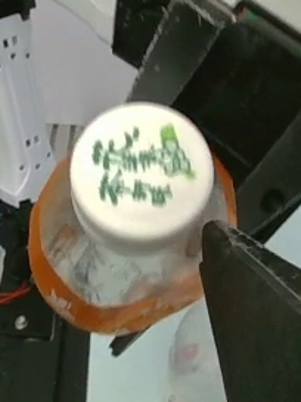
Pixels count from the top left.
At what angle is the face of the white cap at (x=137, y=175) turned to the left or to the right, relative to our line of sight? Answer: To the right by 5°
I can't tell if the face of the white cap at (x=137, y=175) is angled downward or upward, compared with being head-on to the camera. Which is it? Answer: Upward
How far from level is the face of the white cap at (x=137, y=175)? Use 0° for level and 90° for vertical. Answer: 25°
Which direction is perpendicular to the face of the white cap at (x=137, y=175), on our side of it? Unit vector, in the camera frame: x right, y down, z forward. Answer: x=0.10, y=-0.36, z=-0.93
